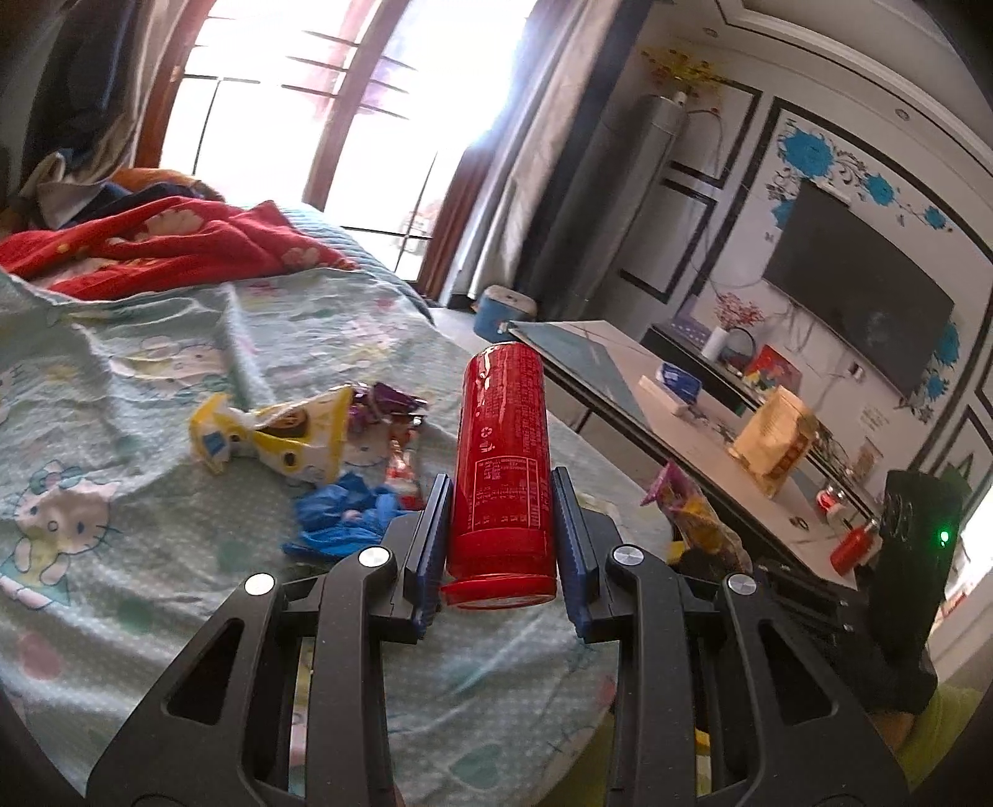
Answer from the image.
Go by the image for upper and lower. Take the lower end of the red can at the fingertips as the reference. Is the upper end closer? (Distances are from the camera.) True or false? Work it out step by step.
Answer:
Ends: upper (501, 339); lower (504, 610)
Axis, lower to upper (right, down, forward): [0.00, -0.75, 0.66]
Result: False
